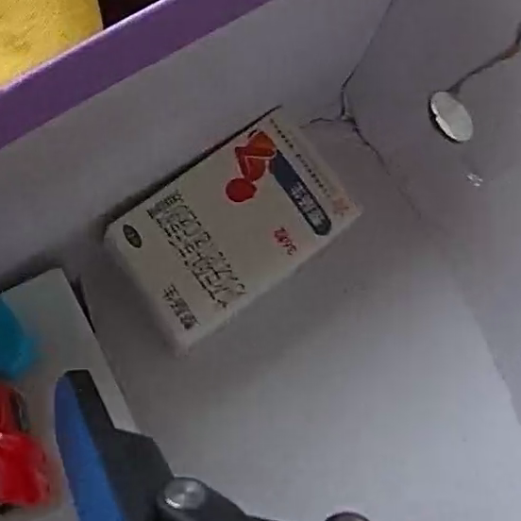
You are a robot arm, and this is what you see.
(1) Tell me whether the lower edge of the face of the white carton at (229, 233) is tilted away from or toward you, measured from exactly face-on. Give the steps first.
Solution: Normal (right, down, forward): [0.20, -0.17, -0.96]
Result: toward
